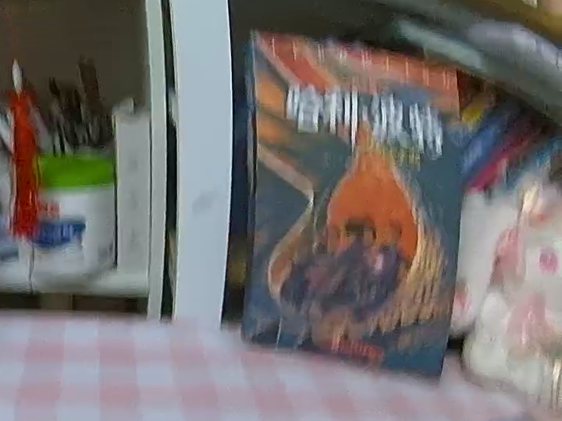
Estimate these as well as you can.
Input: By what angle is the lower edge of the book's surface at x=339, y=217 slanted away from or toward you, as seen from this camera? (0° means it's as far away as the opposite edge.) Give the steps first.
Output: Normal (right, down, forward): (0.06, 0.00, -1.00)
Result: 0°.
